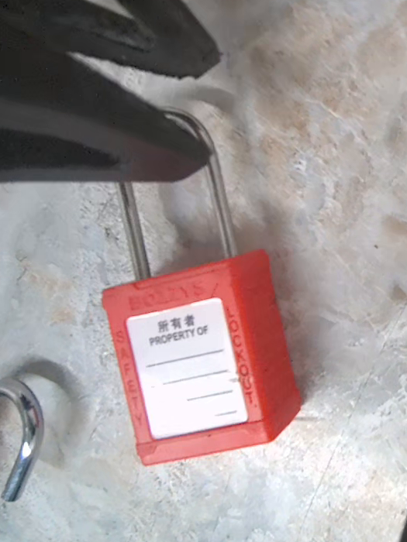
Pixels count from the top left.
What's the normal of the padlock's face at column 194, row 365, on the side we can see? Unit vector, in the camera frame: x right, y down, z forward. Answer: x=-0.52, y=0.17, z=-0.84
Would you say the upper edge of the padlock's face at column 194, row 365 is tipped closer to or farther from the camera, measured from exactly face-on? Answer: closer to the camera
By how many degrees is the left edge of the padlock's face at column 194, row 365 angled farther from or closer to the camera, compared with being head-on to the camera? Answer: 33° farther from the camera
